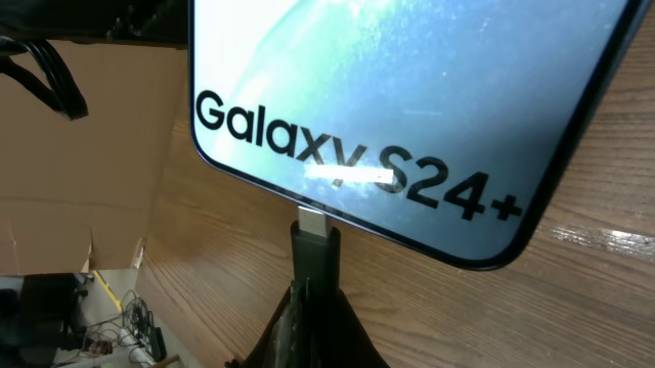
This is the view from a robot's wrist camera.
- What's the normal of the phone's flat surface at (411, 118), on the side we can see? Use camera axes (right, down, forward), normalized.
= x=-0.39, y=0.25, z=-0.89
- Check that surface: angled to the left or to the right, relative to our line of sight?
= Left
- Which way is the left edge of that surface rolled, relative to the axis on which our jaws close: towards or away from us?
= Away
